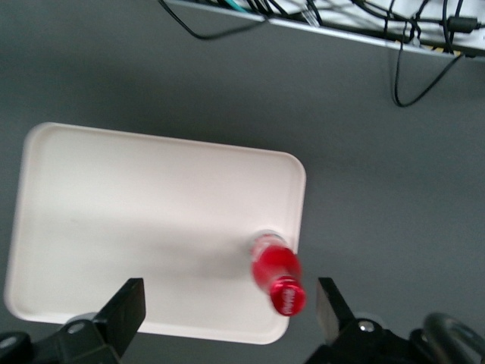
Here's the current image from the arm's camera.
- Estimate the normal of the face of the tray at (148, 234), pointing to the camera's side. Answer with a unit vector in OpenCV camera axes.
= [0.05, -0.01, -1.00]
